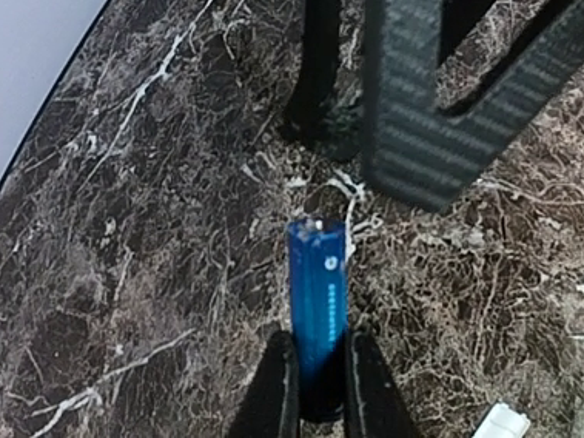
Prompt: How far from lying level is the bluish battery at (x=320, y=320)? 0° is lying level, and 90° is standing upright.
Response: 37 degrees

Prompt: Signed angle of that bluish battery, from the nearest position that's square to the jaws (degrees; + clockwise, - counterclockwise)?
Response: 1

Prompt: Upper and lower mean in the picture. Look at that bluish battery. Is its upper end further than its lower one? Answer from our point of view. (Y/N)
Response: N

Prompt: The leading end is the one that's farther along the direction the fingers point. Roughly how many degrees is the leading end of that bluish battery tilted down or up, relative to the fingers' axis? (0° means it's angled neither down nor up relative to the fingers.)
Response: up by 61 degrees

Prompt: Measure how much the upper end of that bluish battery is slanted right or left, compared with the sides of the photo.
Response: 0 degrees

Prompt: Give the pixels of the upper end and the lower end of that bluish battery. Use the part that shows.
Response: (x=320, y=219) and (x=320, y=421)

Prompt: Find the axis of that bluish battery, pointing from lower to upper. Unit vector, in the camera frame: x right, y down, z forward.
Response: [0.00, -0.98, -0.20]

